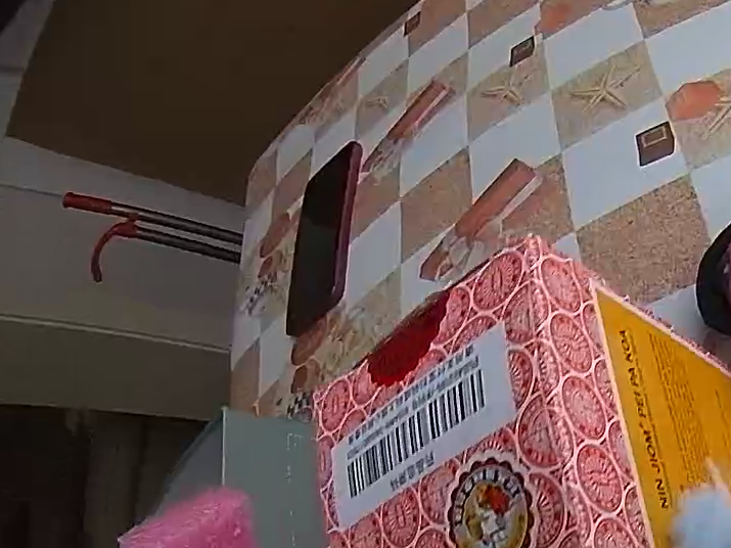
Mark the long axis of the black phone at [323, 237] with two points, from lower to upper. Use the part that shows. [307, 336] and [347, 140]
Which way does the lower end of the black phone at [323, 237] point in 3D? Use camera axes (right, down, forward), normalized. [-0.07, 0.89, -0.46]
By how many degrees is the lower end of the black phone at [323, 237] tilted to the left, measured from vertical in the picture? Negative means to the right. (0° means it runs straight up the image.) 11
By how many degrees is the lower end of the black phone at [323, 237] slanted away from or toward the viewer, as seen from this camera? Toward by 31°
